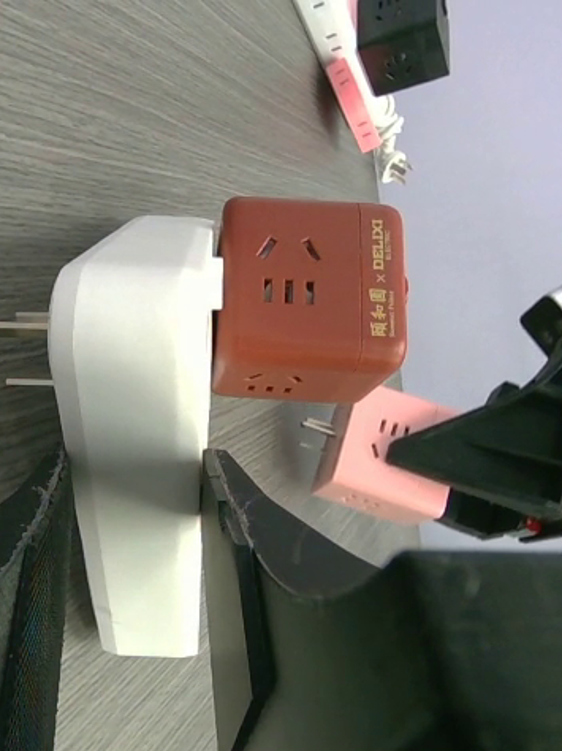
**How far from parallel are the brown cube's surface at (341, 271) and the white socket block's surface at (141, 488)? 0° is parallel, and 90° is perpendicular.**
51°

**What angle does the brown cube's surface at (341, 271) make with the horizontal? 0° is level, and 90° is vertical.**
58°

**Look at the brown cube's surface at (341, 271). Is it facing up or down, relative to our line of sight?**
Up

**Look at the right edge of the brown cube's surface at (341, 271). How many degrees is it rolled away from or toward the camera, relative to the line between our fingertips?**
Toward by 1°

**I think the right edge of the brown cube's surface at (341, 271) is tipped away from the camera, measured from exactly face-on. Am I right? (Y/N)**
Y

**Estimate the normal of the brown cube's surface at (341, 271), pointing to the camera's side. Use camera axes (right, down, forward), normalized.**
(0.18, -0.28, -0.94)

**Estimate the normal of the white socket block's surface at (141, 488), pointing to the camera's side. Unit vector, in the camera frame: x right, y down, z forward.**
(0.10, 0.57, -0.81)

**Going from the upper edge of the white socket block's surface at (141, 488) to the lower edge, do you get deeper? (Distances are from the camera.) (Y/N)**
Y

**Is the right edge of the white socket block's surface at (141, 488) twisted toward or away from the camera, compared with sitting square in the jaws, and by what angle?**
Toward by 4°

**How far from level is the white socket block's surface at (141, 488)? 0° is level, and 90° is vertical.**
71°

